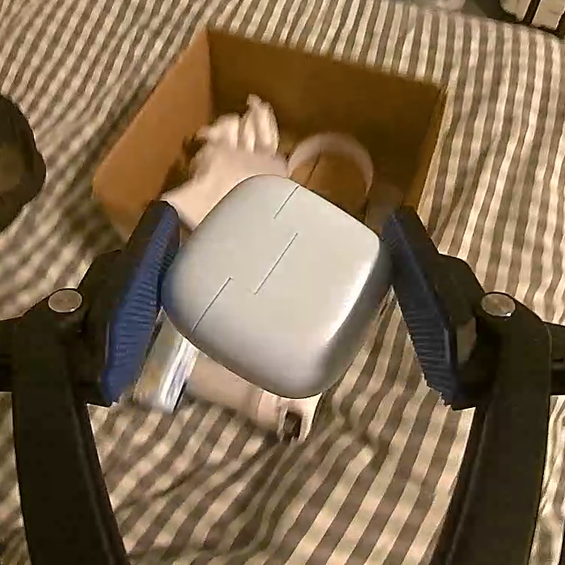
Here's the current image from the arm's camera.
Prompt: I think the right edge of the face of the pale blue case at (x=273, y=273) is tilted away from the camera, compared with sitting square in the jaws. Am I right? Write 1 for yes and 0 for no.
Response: 1

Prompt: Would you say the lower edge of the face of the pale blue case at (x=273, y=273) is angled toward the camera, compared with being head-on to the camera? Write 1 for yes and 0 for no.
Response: 1

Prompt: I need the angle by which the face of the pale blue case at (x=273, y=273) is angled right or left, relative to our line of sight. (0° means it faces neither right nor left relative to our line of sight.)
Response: Right by 8 deg.

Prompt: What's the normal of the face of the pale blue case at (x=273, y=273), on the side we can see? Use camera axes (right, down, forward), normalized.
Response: x=0.15, y=-0.31, z=-0.94

